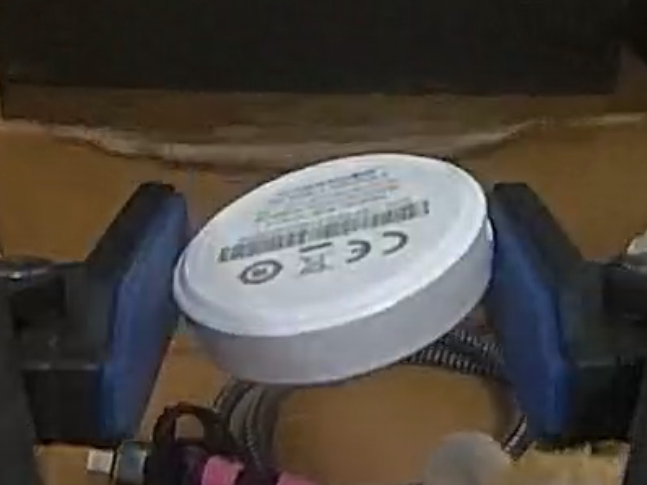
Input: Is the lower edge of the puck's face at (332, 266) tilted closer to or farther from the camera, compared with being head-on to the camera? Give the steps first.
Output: Normal (right, down, forward): (-0.22, -0.79, -0.56)
Result: closer
